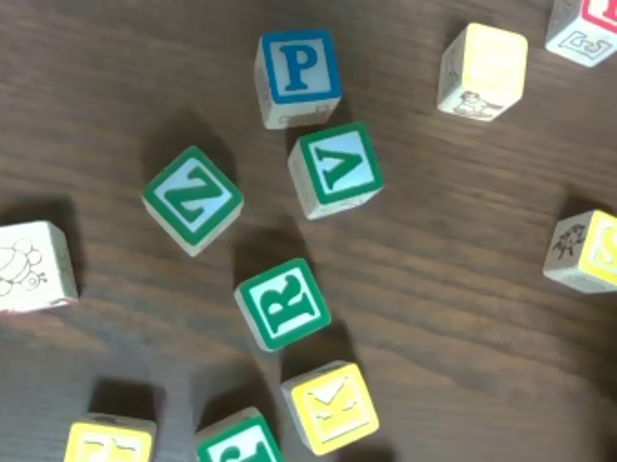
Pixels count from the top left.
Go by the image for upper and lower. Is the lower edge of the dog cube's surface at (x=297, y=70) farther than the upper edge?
No.
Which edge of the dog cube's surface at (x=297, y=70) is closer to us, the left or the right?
Left.
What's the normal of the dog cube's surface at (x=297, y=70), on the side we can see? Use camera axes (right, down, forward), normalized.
x=0.18, y=-0.16, z=-0.97
